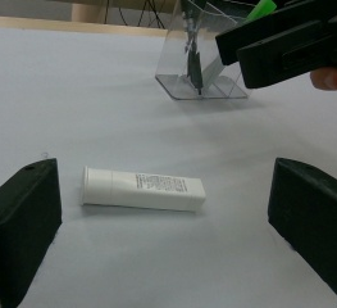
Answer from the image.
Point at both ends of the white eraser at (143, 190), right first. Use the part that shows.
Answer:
(204, 194) and (82, 187)
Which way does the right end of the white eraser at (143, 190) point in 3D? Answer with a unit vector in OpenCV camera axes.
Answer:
x=0.92, y=0.09, z=0.38
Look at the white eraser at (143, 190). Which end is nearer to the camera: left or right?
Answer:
the left end
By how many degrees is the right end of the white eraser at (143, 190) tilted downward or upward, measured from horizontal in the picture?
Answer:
3 degrees downward
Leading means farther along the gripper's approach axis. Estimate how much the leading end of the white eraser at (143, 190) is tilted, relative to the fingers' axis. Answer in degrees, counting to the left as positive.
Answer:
-75
